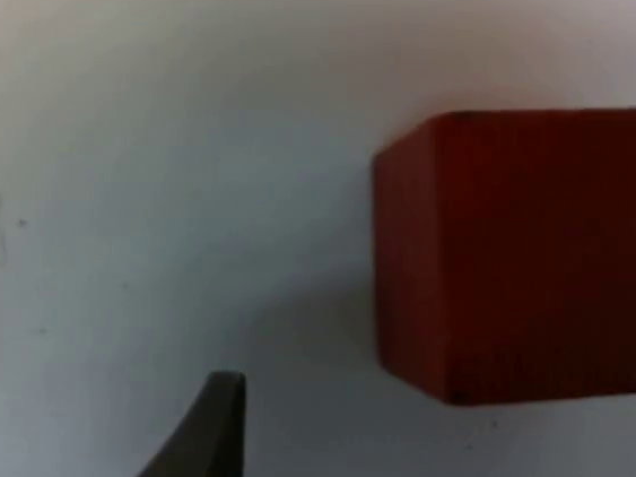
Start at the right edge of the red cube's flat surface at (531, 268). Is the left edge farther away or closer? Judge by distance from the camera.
closer
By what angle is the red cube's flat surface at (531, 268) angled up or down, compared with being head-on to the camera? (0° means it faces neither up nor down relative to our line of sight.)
4 deg up
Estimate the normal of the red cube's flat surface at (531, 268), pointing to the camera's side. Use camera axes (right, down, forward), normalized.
[0.14, -0.11, -0.99]
